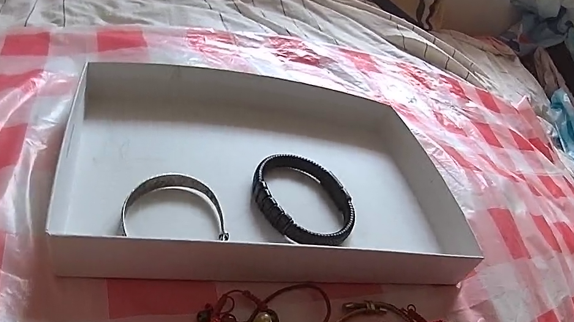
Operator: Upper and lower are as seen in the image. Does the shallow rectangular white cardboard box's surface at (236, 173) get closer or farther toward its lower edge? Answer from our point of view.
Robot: closer
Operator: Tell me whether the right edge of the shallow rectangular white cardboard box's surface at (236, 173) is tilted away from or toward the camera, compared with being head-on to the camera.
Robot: away
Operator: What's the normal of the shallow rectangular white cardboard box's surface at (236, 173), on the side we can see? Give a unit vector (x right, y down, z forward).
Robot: [0.34, -0.74, -0.57]
